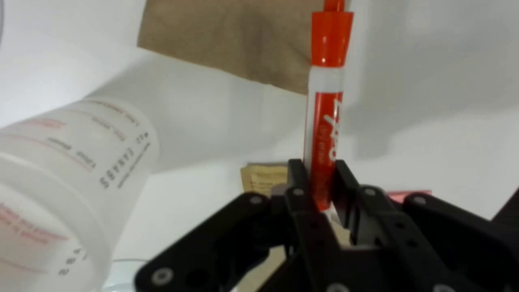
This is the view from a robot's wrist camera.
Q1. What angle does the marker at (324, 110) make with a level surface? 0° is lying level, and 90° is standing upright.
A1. 6 degrees

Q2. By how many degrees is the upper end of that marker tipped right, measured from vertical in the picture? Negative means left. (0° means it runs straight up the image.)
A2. 5

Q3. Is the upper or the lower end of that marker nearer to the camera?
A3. upper

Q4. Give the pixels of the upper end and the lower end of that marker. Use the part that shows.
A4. (333, 0) and (316, 210)

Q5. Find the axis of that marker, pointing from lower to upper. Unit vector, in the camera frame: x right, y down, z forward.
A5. (0.00, -0.93, -0.36)

